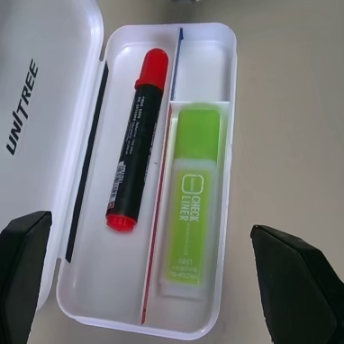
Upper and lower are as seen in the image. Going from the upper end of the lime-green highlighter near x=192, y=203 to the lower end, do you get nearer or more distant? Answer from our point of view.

Nearer

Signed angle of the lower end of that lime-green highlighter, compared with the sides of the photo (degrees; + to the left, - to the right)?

4

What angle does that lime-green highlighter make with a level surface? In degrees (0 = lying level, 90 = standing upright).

2 degrees

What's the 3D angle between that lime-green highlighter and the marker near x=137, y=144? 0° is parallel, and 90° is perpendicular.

6 degrees

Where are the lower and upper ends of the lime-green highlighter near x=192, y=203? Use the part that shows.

x=186, y=297 and x=198, y=107

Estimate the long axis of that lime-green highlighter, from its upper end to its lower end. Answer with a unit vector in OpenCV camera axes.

[-0.07, 0.91, -0.40]

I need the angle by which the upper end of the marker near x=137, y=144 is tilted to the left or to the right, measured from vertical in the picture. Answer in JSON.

{"direction": "right", "degrees": 13}

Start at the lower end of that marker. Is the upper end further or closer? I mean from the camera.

Further

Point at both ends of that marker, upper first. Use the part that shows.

x=159, y=48 and x=117, y=231

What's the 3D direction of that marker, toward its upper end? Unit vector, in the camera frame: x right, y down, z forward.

[0.16, -0.89, 0.42]

